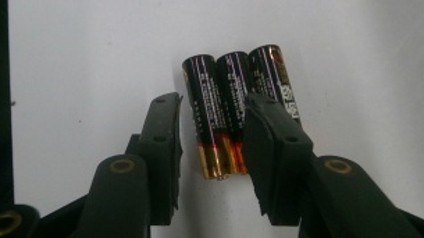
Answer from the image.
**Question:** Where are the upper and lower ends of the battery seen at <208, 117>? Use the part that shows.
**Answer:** <196, 55> and <221, 179>

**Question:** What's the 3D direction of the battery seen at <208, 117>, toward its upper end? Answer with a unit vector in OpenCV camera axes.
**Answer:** x=-0.20, y=-0.97, z=0.15

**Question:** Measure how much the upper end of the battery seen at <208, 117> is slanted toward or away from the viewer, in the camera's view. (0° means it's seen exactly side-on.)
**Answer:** 9 deg away.

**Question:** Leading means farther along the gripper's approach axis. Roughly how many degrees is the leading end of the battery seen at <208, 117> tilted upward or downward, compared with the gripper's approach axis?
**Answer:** 61 deg up.

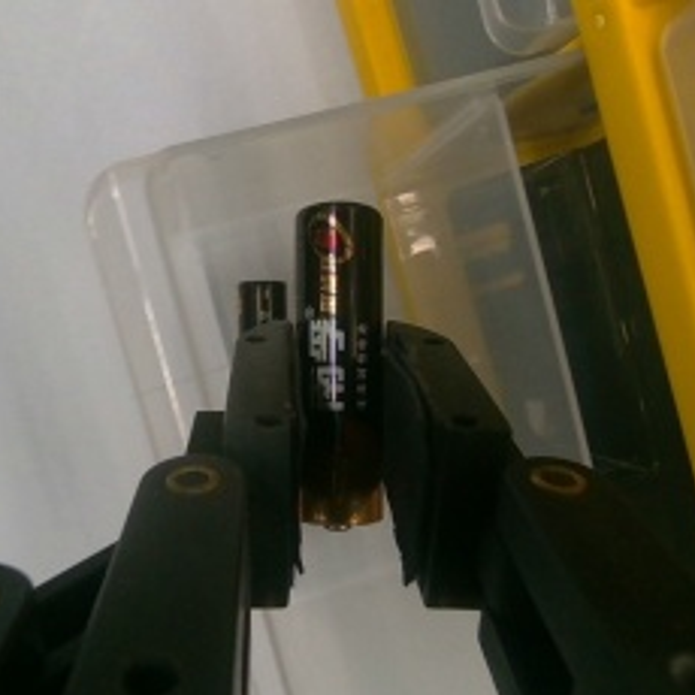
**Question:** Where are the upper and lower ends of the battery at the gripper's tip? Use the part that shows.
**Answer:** <334, 203> and <344, 527>

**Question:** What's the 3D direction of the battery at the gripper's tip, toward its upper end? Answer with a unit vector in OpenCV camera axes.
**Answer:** x=-0.03, y=-1.00, z=0.05

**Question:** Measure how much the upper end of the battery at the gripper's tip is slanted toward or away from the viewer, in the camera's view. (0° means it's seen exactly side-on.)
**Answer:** 2 deg away.

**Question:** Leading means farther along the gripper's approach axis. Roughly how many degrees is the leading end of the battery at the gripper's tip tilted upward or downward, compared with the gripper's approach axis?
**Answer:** 70 deg up.

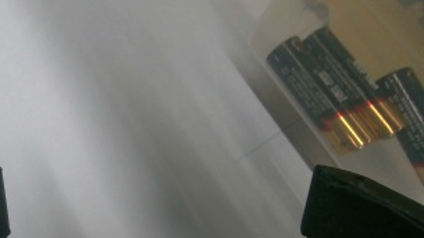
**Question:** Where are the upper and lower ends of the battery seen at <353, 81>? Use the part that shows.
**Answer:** <313, 31> and <396, 134>

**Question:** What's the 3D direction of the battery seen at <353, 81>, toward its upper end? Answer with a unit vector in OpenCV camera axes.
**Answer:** x=-0.54, y=-0.82, z=0.18

